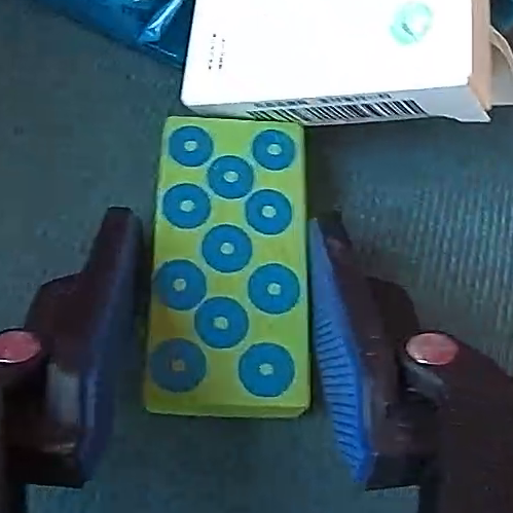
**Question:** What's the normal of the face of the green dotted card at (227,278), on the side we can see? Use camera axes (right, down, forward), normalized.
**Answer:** (0.05, -0.32, -0.95)

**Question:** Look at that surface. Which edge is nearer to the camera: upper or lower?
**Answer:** the lower edge

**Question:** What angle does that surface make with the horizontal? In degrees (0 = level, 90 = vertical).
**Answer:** 5°

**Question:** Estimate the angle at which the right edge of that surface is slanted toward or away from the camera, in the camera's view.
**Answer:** away from the camera by 1°

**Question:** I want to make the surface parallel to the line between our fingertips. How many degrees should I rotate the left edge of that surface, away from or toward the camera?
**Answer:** 0°

